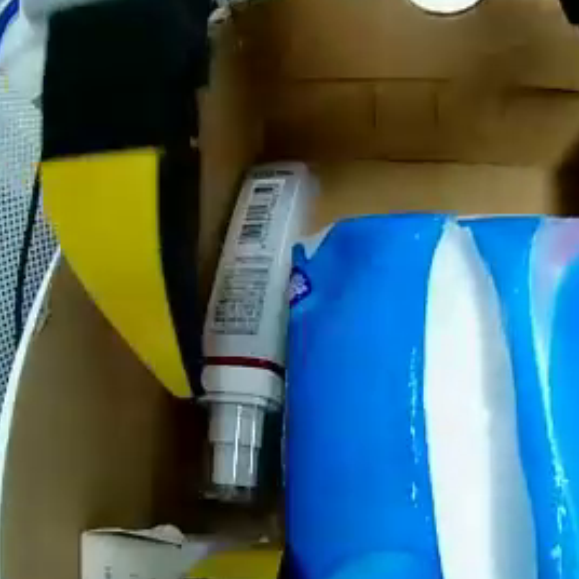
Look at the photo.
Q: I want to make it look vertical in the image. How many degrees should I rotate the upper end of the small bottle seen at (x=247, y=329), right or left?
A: Turn it left by 8°.
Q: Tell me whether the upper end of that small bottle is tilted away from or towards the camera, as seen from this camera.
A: Away from the camera.
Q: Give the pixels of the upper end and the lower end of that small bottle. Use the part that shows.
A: (x=282, y=159) and (x=235, y=501)
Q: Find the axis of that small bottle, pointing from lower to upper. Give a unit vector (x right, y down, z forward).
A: [0.12, -0.90, 0.42]
